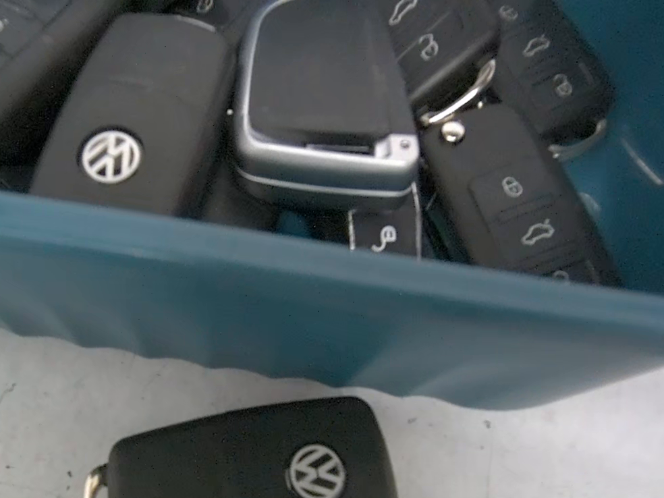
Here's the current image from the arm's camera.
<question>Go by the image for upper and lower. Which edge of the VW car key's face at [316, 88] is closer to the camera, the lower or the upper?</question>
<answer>Lower.</answer>
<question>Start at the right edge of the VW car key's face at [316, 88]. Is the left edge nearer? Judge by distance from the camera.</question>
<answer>Yes.</answer>
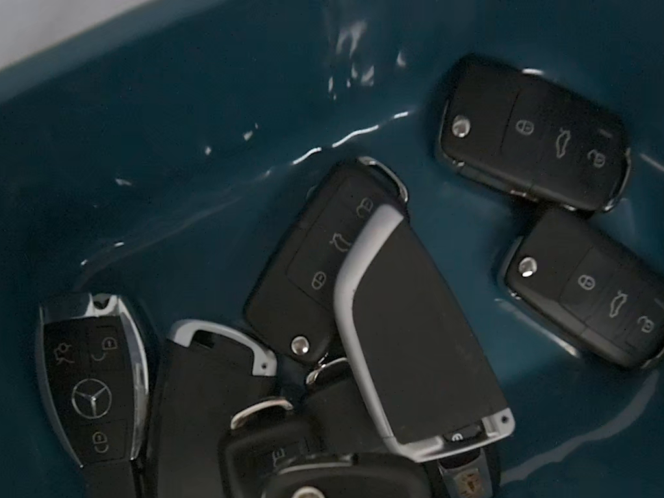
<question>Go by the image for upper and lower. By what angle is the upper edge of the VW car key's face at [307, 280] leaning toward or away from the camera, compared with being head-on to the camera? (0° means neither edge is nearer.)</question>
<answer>Away by 7°.</answer>
